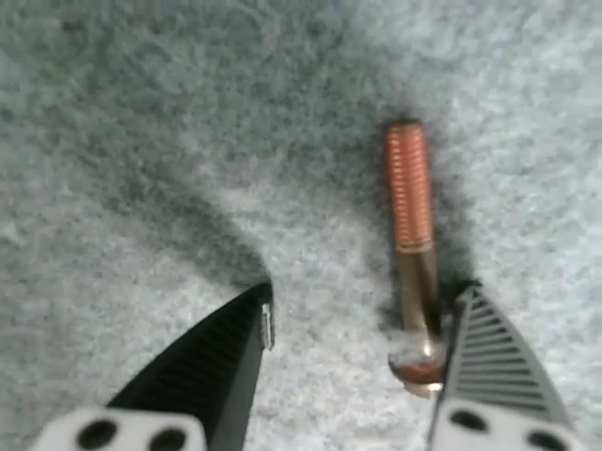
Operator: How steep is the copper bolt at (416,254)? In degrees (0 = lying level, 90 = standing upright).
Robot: 5°
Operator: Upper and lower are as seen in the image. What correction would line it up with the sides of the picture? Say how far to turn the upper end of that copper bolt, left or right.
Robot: turn it right by 6°
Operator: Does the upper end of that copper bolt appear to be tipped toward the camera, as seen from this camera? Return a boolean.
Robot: true
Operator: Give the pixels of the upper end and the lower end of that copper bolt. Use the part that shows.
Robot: (403,122) and (430,395)
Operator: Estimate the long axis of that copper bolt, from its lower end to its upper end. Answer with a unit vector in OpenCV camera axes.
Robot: x=-0.18, y=-0.92, z=-0.35
